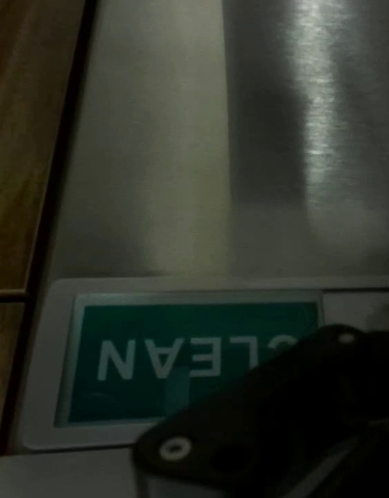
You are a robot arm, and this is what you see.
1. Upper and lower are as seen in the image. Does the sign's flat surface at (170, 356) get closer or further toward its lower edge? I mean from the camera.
Closer.
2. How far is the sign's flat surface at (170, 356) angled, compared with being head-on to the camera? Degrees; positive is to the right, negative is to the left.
-6
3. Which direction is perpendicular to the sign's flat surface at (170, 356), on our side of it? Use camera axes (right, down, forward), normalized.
(-0.05, -0.46, -0.89)
